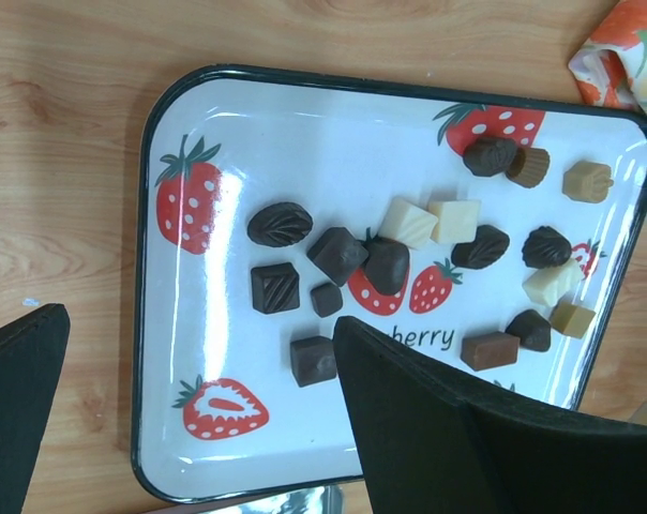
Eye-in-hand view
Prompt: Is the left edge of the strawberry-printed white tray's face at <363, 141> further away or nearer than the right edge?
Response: Nearer

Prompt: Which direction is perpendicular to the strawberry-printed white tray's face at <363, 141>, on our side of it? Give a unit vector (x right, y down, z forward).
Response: x=0.46, y=0.29, z=-0.84

